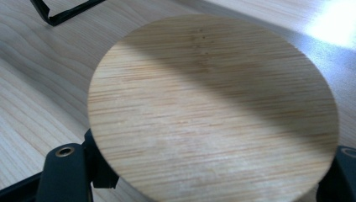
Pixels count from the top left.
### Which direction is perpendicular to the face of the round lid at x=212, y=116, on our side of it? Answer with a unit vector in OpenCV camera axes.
(0.03, -0.43, -0.90)

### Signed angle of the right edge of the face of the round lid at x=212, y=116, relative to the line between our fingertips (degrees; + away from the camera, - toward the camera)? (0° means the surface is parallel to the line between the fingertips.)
1

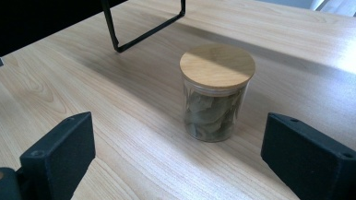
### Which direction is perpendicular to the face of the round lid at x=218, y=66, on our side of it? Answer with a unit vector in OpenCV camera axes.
(-0.03, -0.70, -0.71)

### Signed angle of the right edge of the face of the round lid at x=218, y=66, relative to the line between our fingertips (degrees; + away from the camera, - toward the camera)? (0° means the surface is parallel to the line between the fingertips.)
-6

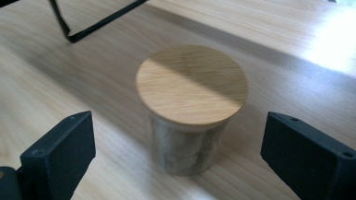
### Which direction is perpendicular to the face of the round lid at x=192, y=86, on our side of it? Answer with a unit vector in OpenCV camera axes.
(0.05, -0.63, -0.77)

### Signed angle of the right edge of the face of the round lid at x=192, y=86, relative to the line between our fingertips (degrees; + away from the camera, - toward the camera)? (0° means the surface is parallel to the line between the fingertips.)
-2

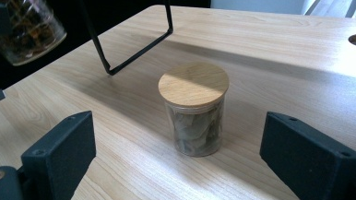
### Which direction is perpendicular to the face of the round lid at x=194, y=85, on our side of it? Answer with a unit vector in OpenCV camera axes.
(-0.12, -0.73, -0.67)

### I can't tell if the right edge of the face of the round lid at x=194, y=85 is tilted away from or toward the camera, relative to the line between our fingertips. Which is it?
Toward the camera.

